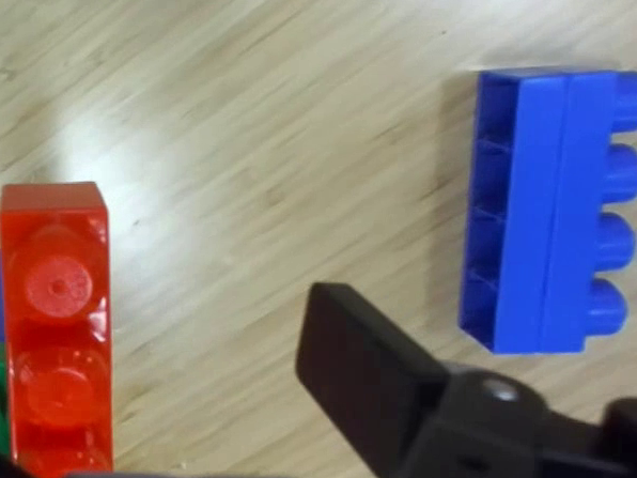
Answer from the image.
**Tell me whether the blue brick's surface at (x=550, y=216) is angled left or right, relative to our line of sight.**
right

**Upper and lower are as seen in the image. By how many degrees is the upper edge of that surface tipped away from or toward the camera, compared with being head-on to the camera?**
toward the camera by 20°

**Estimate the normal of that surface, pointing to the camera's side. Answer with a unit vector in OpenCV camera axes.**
x=0.31, y=0.33, z=-0.89

